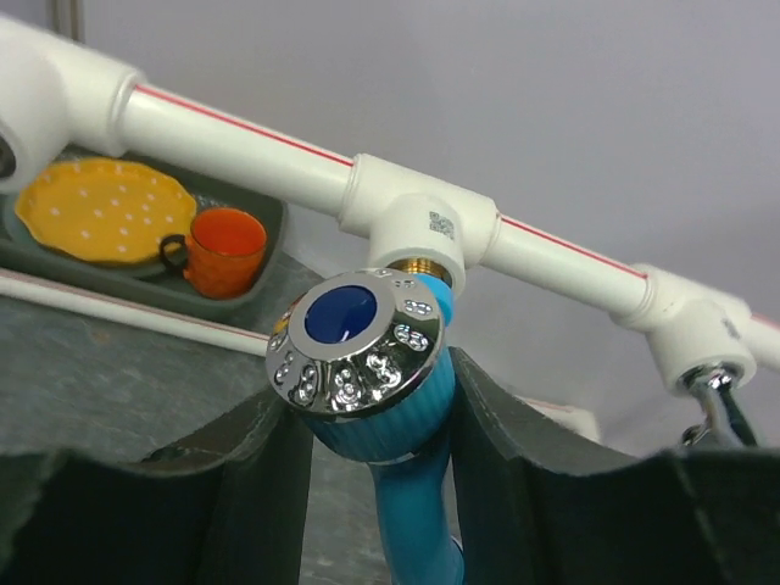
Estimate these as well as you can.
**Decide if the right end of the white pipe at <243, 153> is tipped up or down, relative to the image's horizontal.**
down

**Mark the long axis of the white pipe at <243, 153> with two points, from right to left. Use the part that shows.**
<346, 190> and <123, 109>

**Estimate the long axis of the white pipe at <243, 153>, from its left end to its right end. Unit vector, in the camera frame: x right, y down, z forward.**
[0.91, 0.29, 0.29]

